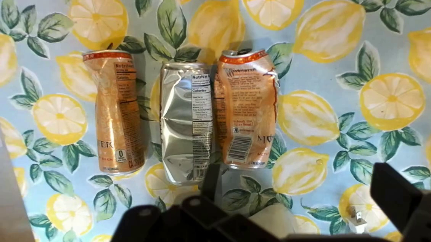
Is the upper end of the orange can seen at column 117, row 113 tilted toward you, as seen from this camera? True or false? True
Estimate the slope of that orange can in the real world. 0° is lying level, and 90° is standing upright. 1 degree
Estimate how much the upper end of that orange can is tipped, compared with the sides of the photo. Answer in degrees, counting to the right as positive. -4
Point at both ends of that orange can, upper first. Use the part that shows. column 113, row 49 and column 121, row 174
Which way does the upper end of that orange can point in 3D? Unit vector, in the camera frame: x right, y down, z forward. [0.03, -0.98, -0.21]
